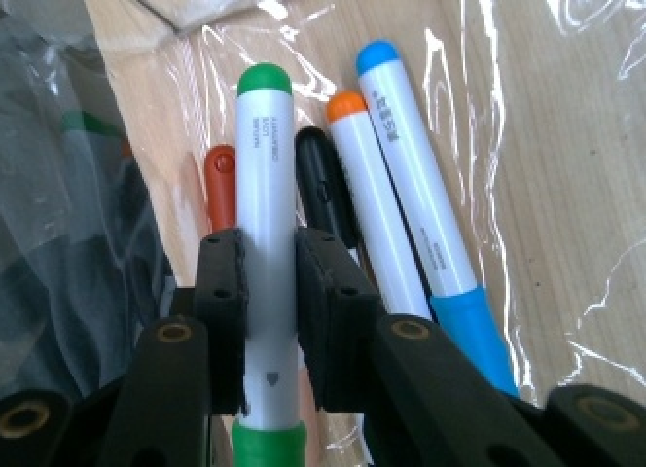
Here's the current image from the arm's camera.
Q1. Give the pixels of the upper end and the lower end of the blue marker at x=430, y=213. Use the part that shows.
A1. x=370, y=43 and x=494, y=396

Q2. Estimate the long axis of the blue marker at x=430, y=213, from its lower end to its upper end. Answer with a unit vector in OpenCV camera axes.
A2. [-0.32, -0.95, -0.02]

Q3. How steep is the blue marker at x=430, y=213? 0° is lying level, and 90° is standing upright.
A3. 2 degrees

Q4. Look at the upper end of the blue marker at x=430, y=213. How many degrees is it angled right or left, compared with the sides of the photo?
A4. left by 19 degrees

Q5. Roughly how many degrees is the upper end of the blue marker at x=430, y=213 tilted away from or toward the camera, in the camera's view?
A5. toward by 3 degrees

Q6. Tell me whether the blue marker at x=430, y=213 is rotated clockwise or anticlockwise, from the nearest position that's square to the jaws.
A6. anticlockwise

